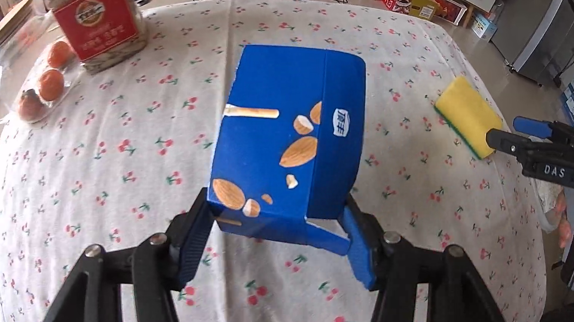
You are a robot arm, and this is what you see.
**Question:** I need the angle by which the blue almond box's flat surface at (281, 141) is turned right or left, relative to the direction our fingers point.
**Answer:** left by 13 deg

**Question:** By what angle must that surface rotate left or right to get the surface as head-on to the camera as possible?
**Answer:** turn it right by 9 deg

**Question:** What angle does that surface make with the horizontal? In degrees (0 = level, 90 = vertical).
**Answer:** 15 deg

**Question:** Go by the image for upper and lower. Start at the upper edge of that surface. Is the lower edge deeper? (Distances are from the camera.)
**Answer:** no

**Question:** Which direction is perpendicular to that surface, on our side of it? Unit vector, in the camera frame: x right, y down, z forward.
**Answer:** x=-0.12, y=-0.28, z=-0.95

